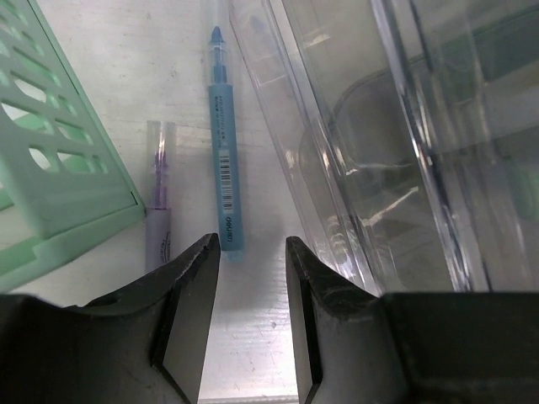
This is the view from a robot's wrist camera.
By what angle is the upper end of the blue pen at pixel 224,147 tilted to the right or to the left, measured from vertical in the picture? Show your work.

Ends: upper 216,25; lower 232,256
Result: 4° to the left

